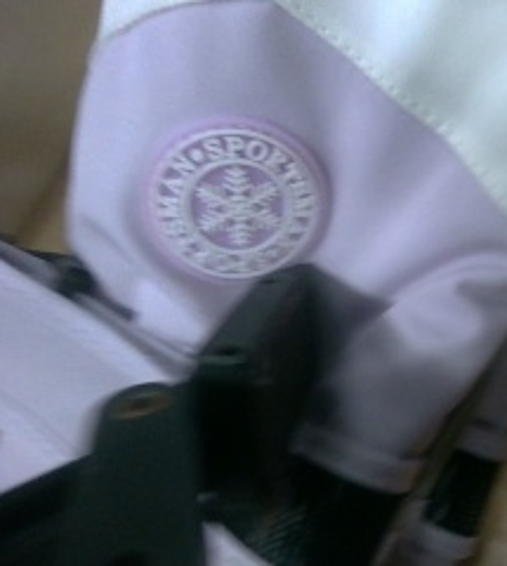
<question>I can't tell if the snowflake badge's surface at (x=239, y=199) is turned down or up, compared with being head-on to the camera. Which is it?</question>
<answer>Down.</answer>
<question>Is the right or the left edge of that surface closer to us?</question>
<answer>The right edge.</answer>
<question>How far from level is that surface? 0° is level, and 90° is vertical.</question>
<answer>39°.</answer>
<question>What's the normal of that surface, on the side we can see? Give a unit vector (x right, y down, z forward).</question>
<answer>x=-0.35, y=0.30, z=-0.89</answer>
